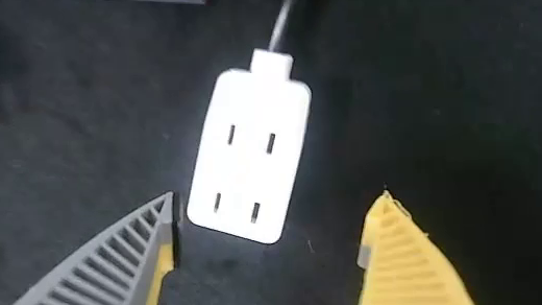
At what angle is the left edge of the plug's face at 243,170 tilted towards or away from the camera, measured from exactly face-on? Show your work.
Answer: Normal (right, down, forward): (-0.06, 0.13, -0.99)
Result: away from the camera by 7 degrees
